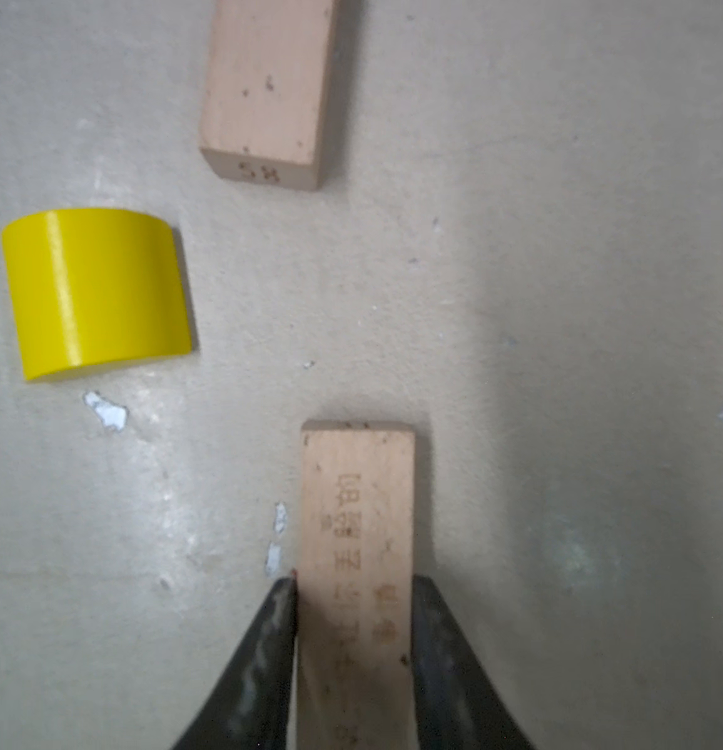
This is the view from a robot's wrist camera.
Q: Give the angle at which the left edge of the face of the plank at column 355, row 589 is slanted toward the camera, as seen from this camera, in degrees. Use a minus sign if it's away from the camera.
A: 2
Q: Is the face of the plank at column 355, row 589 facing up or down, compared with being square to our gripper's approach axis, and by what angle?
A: Up by 29 degrees.
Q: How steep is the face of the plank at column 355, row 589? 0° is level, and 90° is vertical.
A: 3 degrees.
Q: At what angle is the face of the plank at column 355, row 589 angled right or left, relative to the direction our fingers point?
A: Right by 1 degree.
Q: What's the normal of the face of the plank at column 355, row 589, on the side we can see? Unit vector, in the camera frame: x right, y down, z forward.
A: (0.04, -0.02, -1.00)
